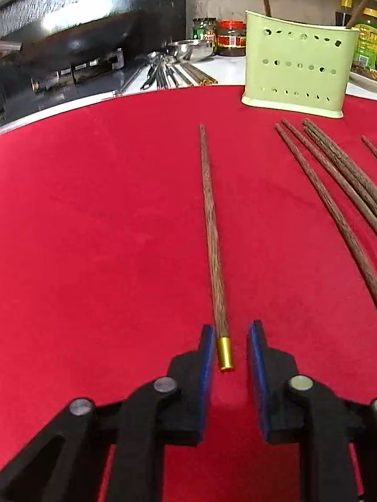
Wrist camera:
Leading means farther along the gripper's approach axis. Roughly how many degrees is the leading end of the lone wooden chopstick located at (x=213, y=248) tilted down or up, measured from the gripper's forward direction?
39° up
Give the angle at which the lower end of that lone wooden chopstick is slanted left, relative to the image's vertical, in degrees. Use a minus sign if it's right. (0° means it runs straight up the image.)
-6
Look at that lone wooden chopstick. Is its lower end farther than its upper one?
no
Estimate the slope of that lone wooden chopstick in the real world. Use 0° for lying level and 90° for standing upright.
0°
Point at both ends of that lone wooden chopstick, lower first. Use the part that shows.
(x=226, y=371) and (x=202, y=125)
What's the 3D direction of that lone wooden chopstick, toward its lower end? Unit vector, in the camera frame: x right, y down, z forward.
(0.02, 0.77, -0.64)
